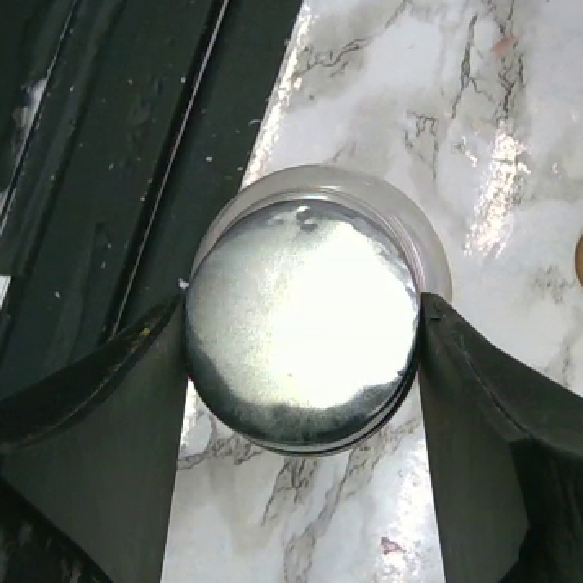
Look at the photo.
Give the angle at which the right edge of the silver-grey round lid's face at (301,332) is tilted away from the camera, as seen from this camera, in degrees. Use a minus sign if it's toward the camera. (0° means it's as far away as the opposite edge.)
-6
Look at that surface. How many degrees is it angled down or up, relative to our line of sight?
6° up.
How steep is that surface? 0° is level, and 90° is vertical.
11°.
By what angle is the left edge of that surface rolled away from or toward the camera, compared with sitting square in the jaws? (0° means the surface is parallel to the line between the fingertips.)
3° away from the camera.
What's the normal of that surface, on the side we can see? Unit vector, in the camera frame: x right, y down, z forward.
(-0.11, -0.17, -0.98)
